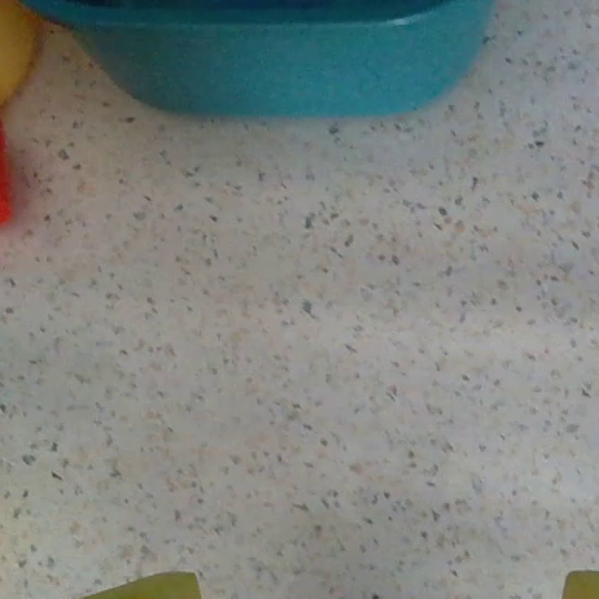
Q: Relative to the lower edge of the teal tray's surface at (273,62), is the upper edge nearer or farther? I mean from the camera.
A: Nearer
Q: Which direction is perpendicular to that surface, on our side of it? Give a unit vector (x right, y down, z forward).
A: x=-0.02, y=1.00, z=-0.09
